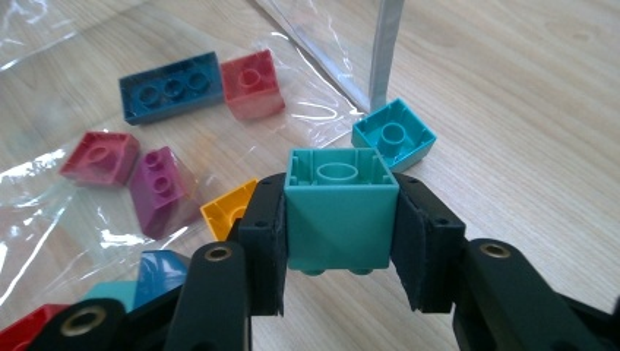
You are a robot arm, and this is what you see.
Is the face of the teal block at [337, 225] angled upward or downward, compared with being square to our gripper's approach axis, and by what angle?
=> Downward by 2 degrees.
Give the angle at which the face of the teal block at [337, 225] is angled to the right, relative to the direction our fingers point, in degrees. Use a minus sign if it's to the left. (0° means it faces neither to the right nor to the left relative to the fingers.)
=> 0
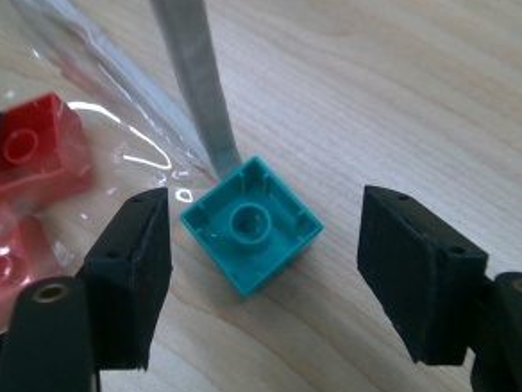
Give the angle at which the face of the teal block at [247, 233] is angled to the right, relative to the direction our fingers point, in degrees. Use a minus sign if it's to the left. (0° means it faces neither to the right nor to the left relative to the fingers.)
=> 0
